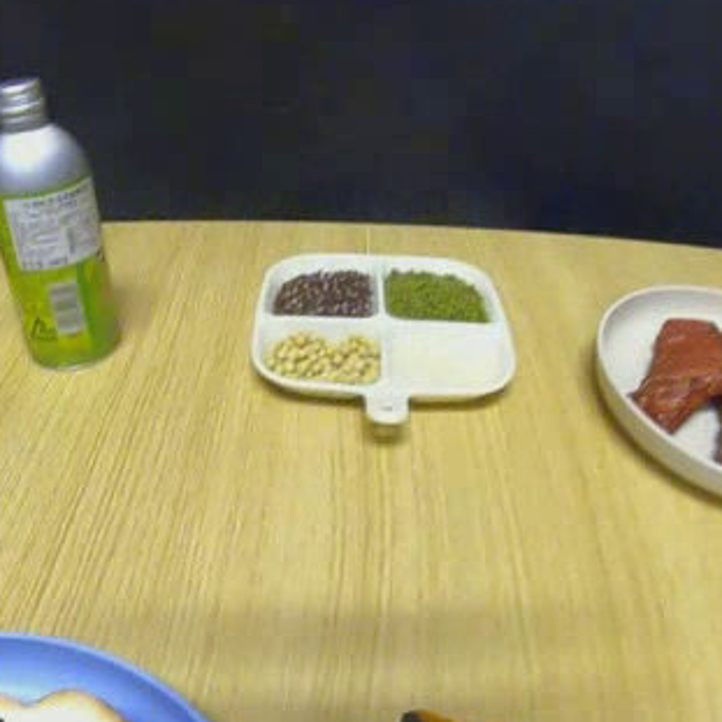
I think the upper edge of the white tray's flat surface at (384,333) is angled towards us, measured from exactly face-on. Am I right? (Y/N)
N

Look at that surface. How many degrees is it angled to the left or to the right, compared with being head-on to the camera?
Right by 5°.

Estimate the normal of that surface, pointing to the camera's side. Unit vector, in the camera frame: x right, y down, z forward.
x=0.04, y=-0.79, z=-0.61

